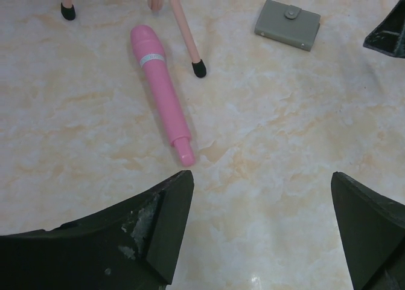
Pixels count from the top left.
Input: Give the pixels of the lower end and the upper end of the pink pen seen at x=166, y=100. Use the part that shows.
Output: x=189, y=165 and x=140, y=25
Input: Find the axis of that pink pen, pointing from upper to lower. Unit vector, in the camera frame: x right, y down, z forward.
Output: x=0.33, y=0.89, z=-0.32
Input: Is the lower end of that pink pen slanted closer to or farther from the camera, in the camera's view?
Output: Closer
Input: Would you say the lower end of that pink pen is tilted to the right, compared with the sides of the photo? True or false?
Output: True
